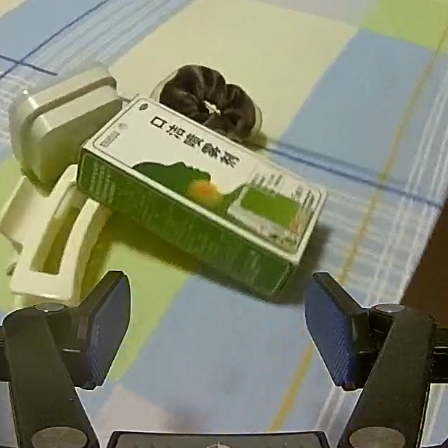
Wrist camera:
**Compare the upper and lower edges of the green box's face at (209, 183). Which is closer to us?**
the lower edge

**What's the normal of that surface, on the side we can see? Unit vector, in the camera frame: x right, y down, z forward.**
x=0.27, y=-0.60, z=-0.75

